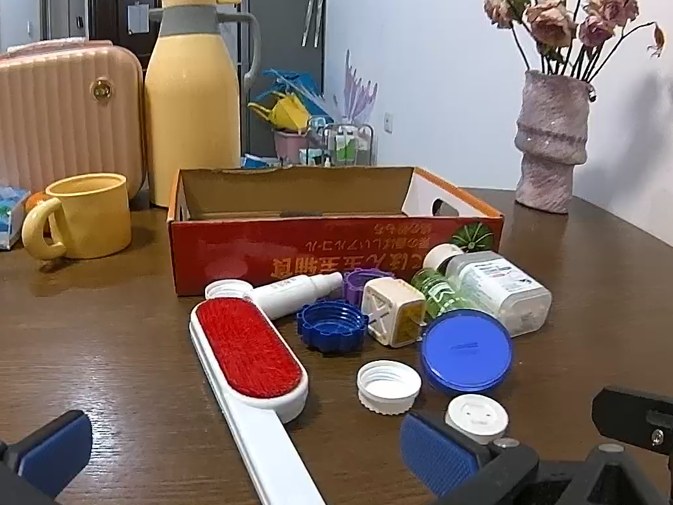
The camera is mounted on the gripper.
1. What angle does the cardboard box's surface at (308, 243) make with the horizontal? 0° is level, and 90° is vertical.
88 degrees
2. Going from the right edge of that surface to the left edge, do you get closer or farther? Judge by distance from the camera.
closer
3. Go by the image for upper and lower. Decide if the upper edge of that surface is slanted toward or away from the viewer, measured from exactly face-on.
toward the viewer
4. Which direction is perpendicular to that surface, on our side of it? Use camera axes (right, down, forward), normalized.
(0.27, 0.40, -0.88)
